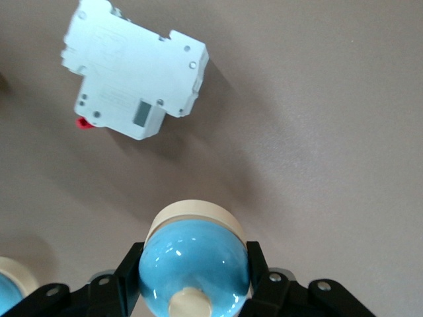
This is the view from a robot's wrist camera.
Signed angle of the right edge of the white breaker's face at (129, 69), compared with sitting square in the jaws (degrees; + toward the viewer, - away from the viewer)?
3
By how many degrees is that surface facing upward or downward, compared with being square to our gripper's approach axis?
down by 5°
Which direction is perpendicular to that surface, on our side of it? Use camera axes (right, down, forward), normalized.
(-0.04, 0.20, -0.98)
